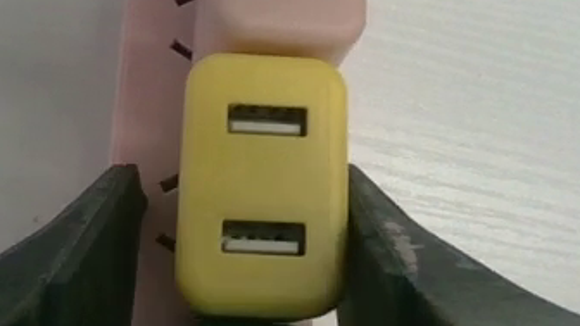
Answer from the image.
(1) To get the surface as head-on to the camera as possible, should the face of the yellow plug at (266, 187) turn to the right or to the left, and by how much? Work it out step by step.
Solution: Normal (right, down, forward): [0.14, -0.18, -0.97]
Result: Turn it to the left by 7 degrees
